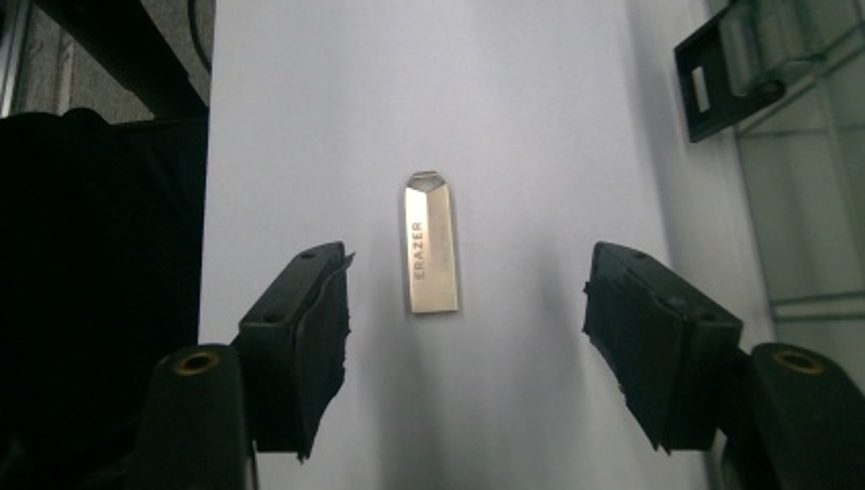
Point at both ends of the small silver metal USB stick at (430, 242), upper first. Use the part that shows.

(427, 172) and (433, 312)

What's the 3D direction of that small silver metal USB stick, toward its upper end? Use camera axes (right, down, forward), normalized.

(-0.05, -0.98, 0.19)

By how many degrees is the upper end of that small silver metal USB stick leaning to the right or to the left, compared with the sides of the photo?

3 degrees to the left.

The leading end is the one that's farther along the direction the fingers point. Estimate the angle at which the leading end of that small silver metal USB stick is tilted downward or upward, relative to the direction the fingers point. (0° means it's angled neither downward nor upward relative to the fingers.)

62 degrees upward.

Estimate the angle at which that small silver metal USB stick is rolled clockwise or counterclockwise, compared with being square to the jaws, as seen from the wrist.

3 degrees counterclockwise.

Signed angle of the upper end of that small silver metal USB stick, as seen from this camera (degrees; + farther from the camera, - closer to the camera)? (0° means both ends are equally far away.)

11

